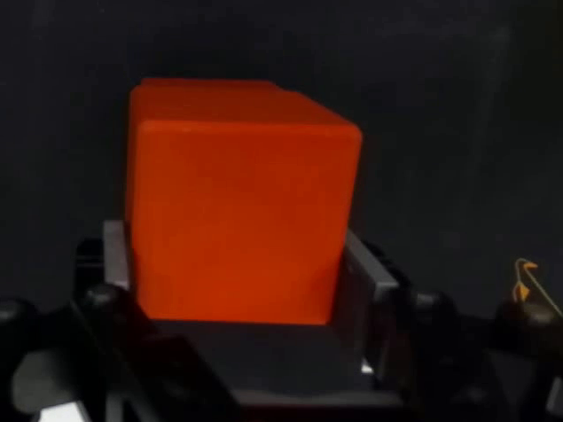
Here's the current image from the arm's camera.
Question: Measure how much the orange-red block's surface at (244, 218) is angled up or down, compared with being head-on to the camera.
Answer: 20° down

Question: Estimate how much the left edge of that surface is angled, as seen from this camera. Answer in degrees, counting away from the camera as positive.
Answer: -10

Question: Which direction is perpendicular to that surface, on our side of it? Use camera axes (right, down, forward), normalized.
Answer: x=0.22, y=0.33, z=-0.92

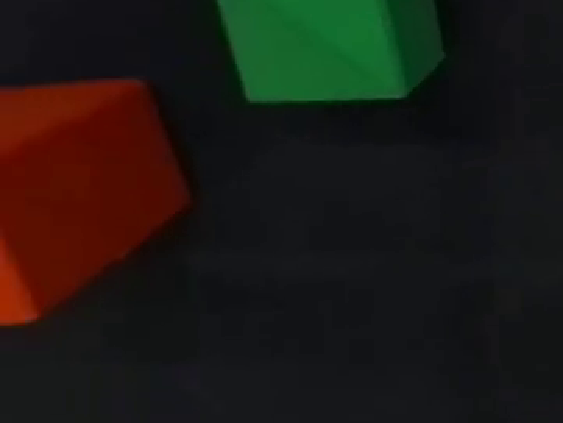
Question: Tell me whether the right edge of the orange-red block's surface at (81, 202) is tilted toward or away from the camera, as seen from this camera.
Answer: away

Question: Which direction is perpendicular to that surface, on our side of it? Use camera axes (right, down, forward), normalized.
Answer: x=0.92, y=-0.05, z=-0.38

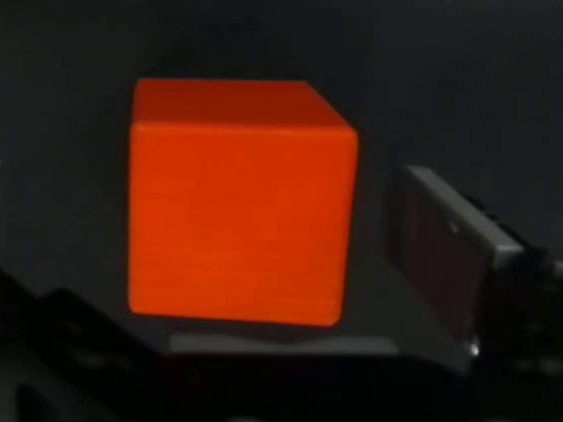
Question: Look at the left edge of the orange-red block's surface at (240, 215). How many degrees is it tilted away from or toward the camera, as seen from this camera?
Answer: 4° toward

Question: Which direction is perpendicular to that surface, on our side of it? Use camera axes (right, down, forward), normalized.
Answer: x=0.12, y=0.38, z=-0.92

